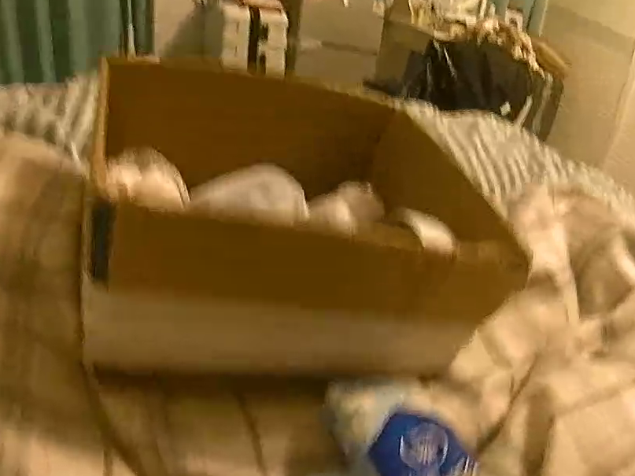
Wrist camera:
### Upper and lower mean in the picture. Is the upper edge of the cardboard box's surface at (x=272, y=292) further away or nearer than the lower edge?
nearer

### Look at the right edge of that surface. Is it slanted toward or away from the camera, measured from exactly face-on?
away from the camera

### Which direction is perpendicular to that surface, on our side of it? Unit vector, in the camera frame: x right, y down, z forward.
[0.30, 0.58, -0.76]

